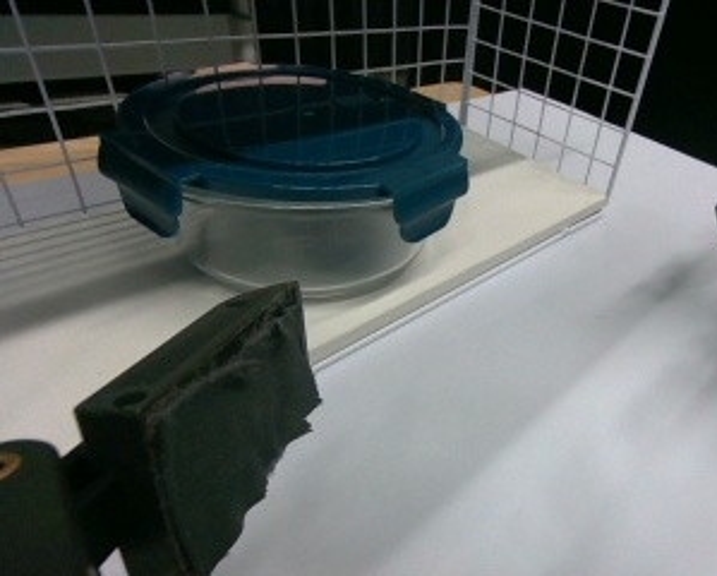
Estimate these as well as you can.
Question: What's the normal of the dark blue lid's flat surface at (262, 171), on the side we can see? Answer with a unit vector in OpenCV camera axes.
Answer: x=-0.01, y=-0.79, z=-0.61

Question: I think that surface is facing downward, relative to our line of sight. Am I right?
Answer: no

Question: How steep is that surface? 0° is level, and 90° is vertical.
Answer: 1°

